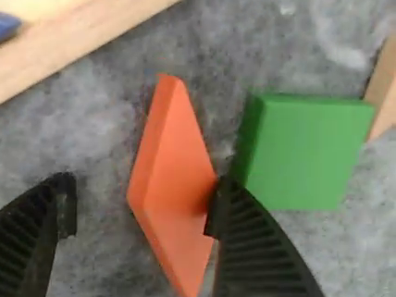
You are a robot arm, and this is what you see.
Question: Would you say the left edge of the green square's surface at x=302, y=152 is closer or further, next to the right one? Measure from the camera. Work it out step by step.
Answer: Normal (right, down, forward): (0.44, 0.44, -0.79)
Result: closer

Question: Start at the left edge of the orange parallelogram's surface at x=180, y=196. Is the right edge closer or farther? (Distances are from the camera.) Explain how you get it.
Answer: Normal (right, down, forward): (0.67, 0.34, -0.66)
Result: farther

